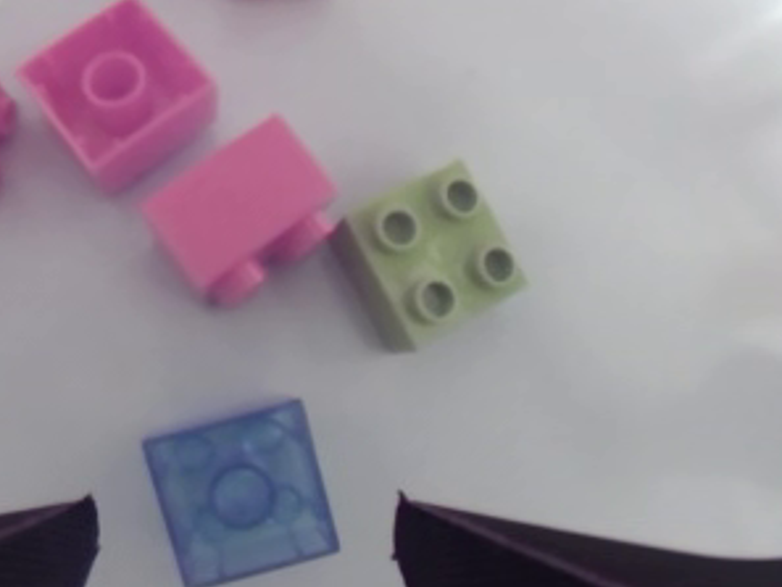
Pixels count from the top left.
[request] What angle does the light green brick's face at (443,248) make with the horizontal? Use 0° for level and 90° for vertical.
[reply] 0°
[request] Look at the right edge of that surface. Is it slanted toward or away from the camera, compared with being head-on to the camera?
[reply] away
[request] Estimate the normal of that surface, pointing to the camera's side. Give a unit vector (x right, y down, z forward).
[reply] x=0.29, y=-0.11, z=-0.95
